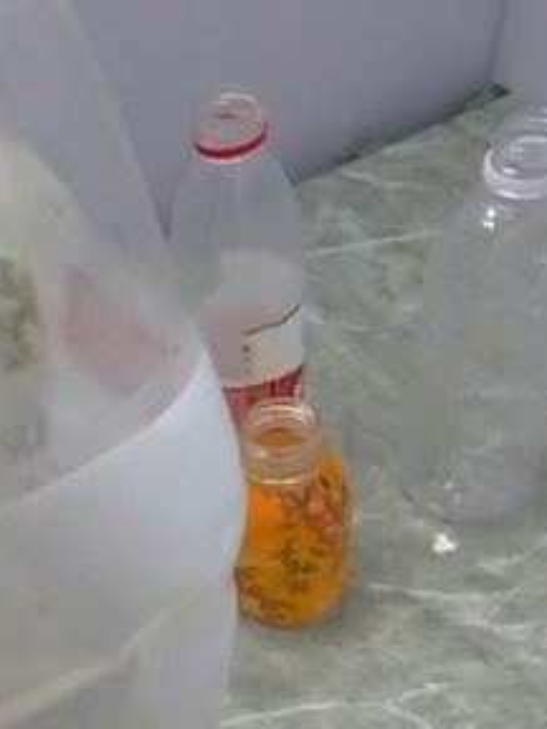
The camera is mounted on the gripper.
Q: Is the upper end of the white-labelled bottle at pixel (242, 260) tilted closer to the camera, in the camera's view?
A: yes
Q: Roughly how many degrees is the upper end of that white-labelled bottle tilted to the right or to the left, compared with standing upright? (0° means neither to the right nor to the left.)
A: to the left by 8°
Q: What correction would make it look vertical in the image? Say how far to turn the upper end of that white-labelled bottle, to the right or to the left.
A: turn it to the right by 10°
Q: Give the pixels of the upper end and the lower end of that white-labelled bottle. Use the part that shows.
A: (213, 96) and (270, 414)
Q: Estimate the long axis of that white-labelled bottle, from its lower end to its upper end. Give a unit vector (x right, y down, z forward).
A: (-0.17, -0.87, -0.46)
